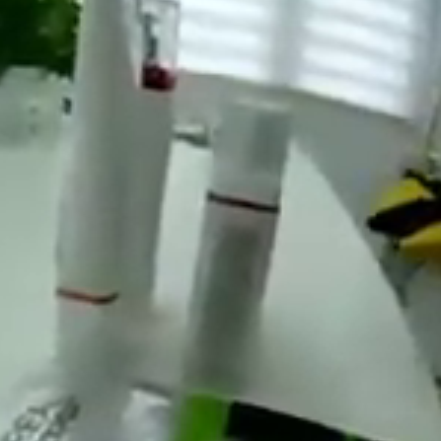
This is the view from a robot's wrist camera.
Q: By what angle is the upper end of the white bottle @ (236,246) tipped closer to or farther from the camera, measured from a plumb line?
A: Farther from the camera by 3°
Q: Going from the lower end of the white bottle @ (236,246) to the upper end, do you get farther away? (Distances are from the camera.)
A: No
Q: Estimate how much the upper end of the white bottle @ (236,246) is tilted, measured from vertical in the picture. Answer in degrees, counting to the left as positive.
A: -8
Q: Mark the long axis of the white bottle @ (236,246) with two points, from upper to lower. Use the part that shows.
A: (253,102) and (211,390)
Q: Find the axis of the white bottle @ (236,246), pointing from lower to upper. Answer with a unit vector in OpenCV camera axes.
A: (0.15, -0.98, -0.16)
